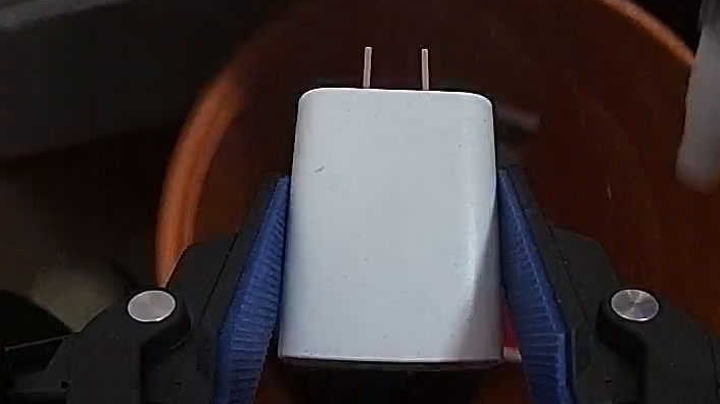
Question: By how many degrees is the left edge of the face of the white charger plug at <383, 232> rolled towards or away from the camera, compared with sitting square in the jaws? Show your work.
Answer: Normal (right, down, forward): (0.00, -0.38, -0.92)
Line between the fingertips: (1.00, 0.01, -0.04)
Result: 2 degrees towards the camera

